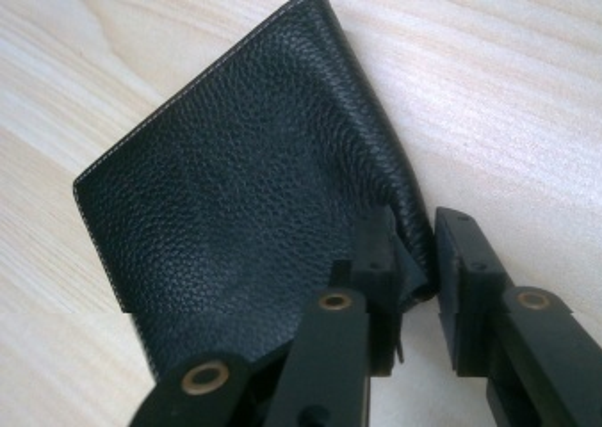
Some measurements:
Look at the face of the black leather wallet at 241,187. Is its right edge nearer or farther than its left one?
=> nearer
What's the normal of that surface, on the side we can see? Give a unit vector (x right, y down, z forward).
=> [-0.40, 0.02, -0.92]
